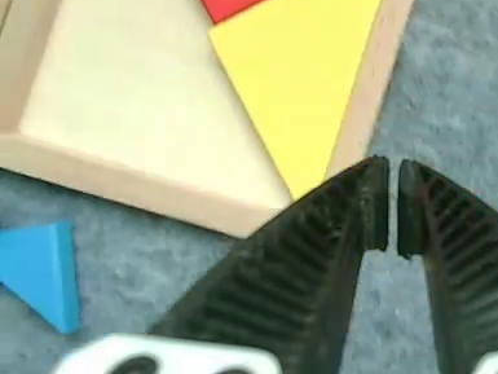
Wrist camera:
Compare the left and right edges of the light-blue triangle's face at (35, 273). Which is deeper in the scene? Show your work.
Normal (right, down, forward): (-0.30, 0.09, -0.95)
Result: Left
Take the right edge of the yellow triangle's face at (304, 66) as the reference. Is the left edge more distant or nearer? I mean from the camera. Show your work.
Normal (right, down, forward): (-0.27, 0.14, -0.95)
Result: More distant
